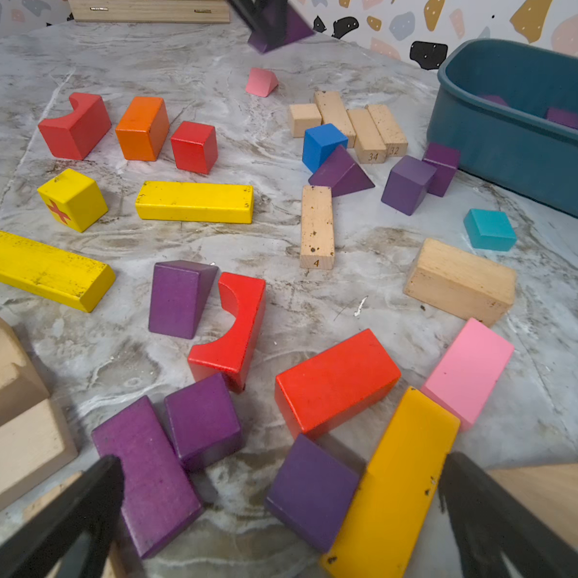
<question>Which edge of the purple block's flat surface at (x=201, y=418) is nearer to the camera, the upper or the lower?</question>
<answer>the lower edge</answer>
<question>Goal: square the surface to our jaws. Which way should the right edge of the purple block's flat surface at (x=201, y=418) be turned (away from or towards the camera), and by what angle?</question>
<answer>turn it towards the camera by 1°</answer>
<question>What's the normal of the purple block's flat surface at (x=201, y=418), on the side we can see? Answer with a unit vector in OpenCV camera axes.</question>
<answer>x=0.03, y=-0.58, z=-0.81</answer>
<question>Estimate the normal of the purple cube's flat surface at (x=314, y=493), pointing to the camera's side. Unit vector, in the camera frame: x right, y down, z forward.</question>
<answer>x=0.04, y=-0.61, z=-0.79</answer>
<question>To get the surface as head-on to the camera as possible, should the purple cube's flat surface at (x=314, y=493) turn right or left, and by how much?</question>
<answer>turn it left by 6°</answer>
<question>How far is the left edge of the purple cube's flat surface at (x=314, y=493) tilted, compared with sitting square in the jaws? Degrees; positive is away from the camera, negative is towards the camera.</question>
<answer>-2</answer>
